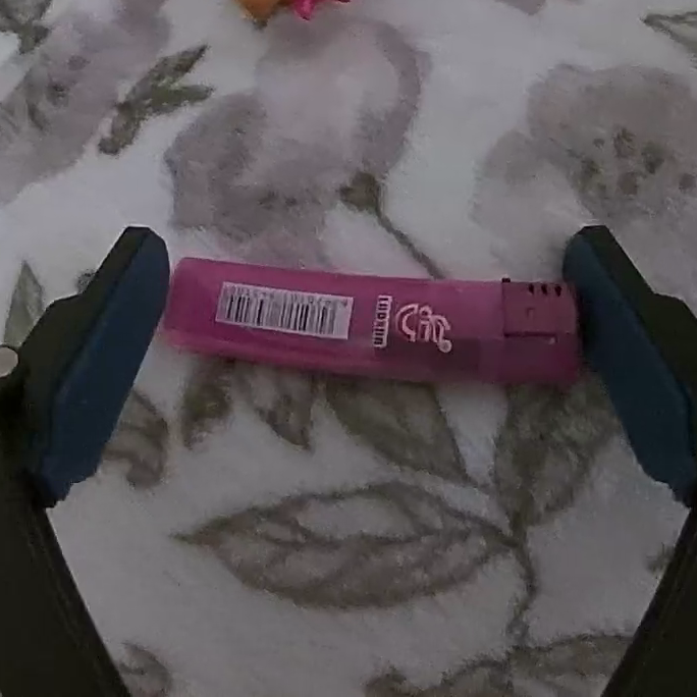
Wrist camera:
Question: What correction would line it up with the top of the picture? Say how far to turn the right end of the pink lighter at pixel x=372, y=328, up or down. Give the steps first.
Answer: Ends: right x=581, y=342; left x=166, y=295
Result: Turn it up by 6 deg

